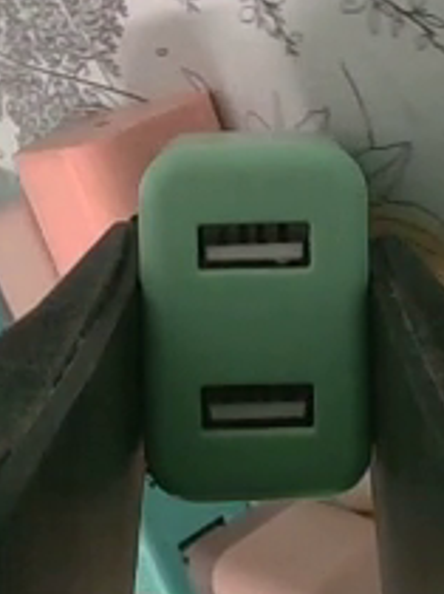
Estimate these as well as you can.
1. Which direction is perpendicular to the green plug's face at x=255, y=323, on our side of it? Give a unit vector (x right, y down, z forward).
x=-0.01, y=0.16, z=-0.99
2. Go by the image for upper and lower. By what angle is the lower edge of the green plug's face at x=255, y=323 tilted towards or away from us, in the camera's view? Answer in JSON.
{"direction": "away", "degrees": 10}
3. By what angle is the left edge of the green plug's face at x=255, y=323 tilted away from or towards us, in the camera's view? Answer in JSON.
{"direction": "towards", "degrees": 1}
